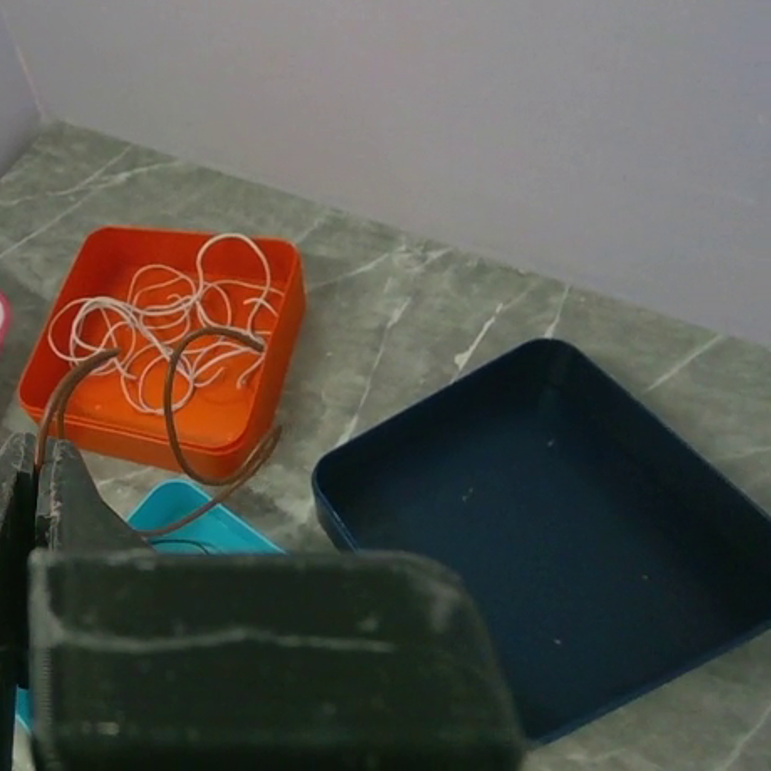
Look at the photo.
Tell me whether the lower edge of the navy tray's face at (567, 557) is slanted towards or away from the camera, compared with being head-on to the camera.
towards
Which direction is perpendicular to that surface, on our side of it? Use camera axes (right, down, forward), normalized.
[0.01, -0.49, -0.87]
